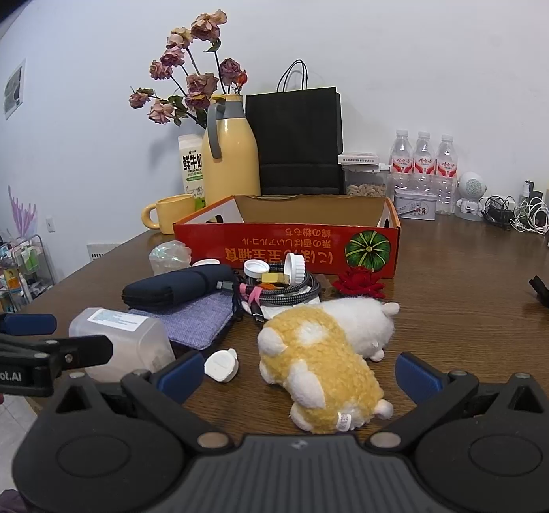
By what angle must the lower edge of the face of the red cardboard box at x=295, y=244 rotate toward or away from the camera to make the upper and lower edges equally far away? Turn it toward the camera by 22 degrees.
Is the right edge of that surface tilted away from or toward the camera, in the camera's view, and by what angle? Toward the camera by 14 degrees.
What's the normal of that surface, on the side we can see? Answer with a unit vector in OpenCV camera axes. x=-0.29, y=0.40, z=-0.87
